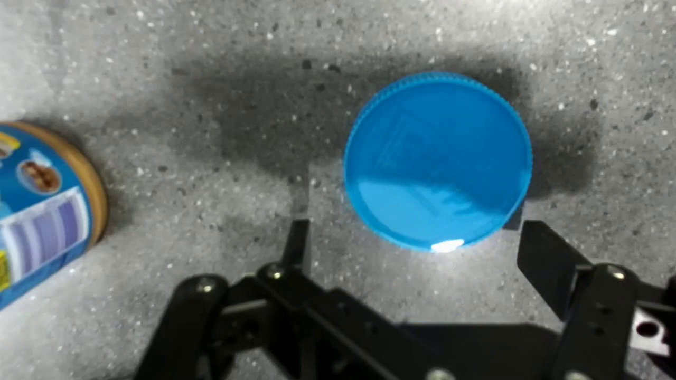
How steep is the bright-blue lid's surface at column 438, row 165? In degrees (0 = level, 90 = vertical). 2 deg
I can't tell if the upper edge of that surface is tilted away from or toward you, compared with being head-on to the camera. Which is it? toward
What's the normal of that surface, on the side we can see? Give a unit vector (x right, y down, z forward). (-0.15, 0.34, -0.93)
